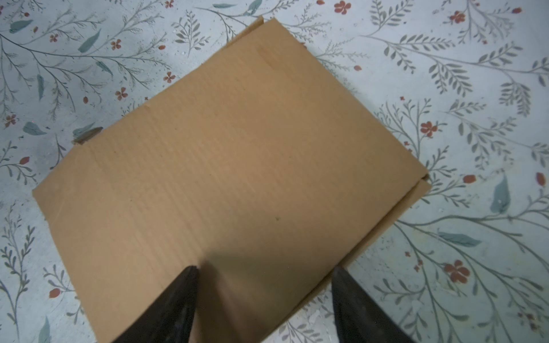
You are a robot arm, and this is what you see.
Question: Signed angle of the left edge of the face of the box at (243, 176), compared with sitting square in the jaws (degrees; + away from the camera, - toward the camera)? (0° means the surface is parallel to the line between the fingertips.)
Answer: 2

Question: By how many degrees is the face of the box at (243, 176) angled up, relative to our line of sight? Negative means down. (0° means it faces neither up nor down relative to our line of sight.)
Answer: 13

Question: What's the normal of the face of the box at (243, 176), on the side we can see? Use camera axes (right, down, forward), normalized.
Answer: x=0.02, y=-0.25, z=-0.97

